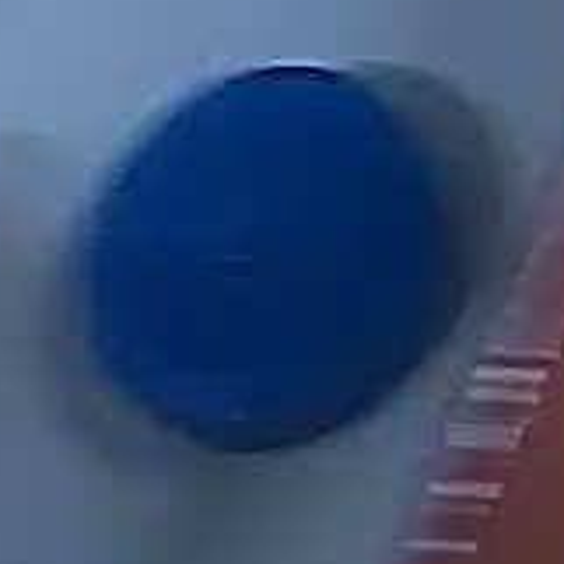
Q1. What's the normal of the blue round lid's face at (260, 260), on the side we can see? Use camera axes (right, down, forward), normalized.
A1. (-0.40, -0.39, -0.83)

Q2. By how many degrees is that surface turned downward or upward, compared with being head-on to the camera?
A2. Up by 26 deg.

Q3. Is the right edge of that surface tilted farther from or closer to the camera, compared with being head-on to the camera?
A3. Closer.

